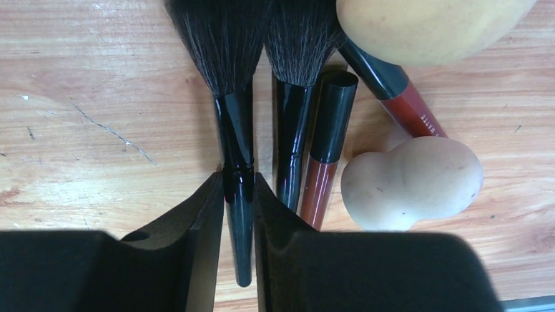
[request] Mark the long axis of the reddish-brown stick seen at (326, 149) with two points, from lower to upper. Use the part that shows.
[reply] (310, 227) and (341, 69)
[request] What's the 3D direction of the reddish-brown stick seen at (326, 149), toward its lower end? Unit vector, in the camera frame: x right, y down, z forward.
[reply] x=-0.05, y=0.73, z=0.68
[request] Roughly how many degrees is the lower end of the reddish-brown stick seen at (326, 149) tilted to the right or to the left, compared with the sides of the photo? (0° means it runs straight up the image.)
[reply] To the left by 11 degrees.
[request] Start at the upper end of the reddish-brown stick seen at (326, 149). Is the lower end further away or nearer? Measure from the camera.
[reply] Further away.
